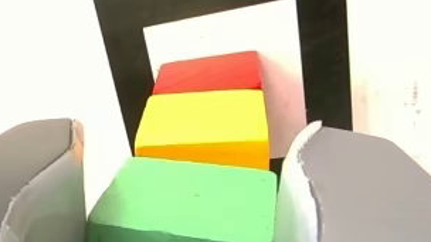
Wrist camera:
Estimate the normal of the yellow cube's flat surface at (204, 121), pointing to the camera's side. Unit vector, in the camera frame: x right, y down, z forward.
x=-0.05, y=-0.89, z=-0.46

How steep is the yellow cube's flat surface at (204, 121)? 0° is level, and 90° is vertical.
87 degrees.

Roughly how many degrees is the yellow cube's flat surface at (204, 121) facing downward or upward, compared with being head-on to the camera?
Upward by 63 degrees.

